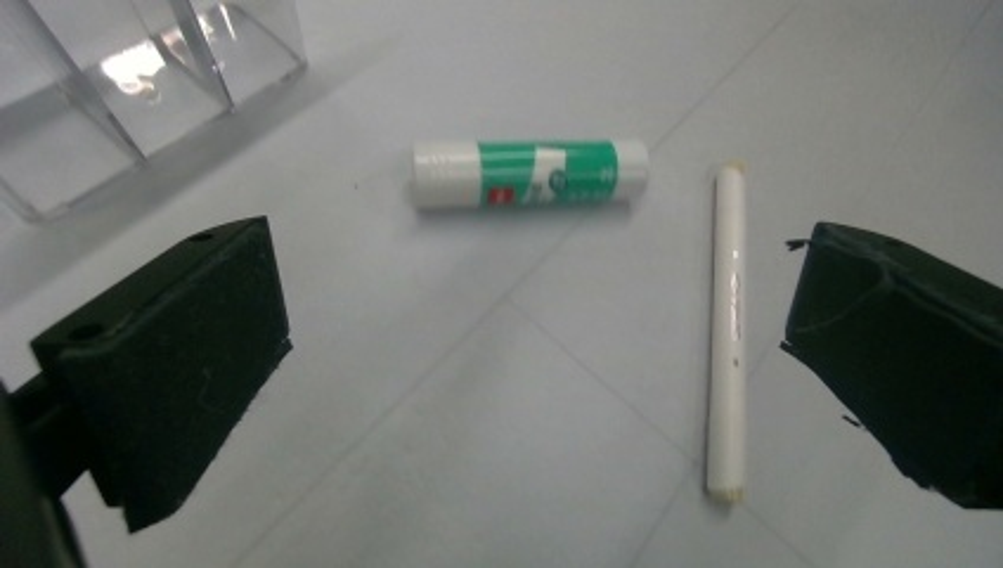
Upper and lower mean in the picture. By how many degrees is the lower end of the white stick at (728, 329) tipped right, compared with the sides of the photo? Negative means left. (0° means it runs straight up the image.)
-1
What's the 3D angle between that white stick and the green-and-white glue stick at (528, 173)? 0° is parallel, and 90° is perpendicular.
70 degrees
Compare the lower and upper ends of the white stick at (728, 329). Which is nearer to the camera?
lower
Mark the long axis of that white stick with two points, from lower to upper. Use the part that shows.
(726, 502) and (730, 164)
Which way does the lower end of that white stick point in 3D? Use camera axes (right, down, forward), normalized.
x=-0.21, y=0.87, z=-0.45
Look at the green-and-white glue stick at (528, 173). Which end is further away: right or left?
right
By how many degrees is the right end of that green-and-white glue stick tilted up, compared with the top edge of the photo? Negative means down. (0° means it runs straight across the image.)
1
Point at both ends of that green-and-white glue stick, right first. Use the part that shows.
(647, 171) and (411, 176)
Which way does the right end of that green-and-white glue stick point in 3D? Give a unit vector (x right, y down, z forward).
x=0.98, y=-0.06, z=0.20
